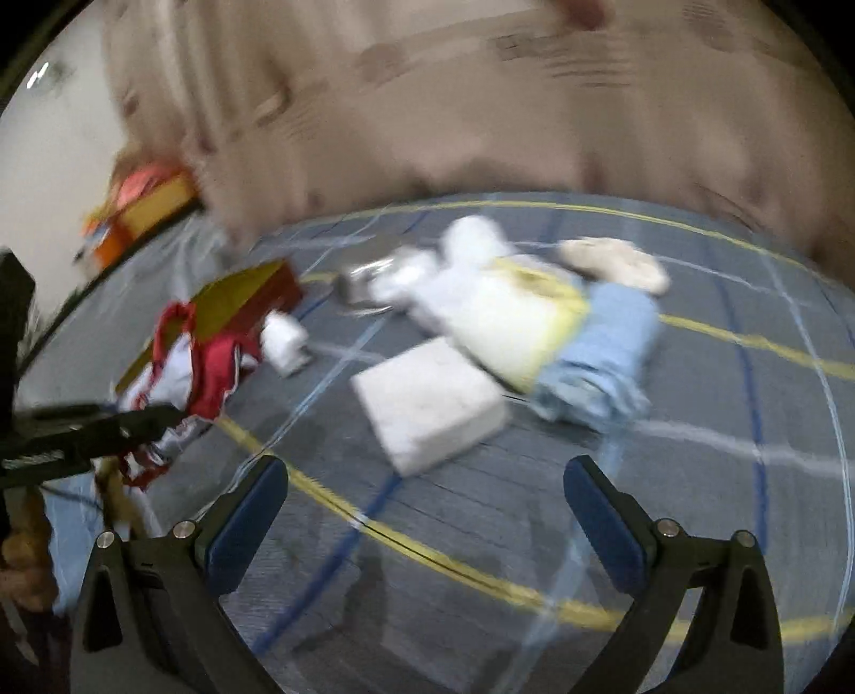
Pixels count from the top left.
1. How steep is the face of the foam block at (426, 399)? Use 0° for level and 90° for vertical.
1°.
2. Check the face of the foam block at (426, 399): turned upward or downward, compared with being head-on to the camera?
Up.
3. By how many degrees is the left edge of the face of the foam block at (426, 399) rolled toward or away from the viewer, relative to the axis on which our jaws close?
Away by 13°.
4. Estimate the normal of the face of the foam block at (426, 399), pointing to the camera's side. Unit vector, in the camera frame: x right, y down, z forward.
(-0.21, -0.75, -0.62)
